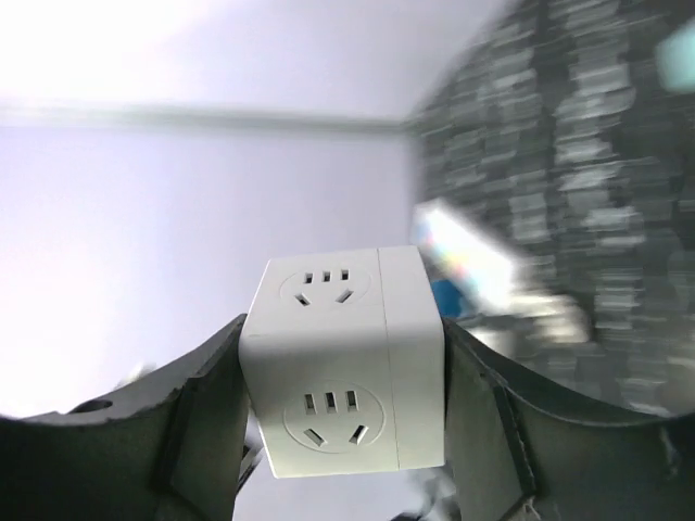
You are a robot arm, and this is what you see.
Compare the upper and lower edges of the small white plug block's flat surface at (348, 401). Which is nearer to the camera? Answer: Upper.
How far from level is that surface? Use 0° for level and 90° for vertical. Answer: 79°.
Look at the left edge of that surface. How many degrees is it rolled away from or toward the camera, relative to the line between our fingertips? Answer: 2° away.
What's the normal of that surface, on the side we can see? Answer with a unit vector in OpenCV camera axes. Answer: (-0.04, 0.37, -0.93)
